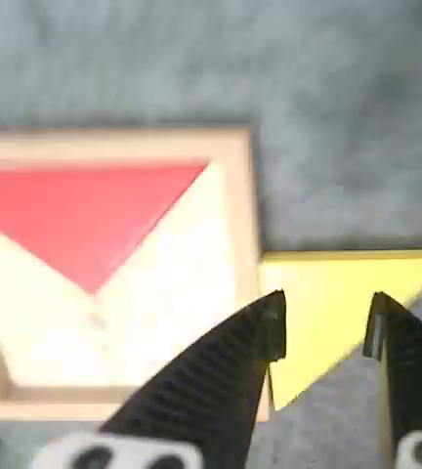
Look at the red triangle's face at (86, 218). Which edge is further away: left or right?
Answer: Left
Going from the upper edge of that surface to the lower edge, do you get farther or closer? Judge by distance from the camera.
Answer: Farther
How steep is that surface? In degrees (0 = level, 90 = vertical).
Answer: 1 degree
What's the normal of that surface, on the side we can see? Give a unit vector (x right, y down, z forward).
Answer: [-0.29, 0.44, -0.85]
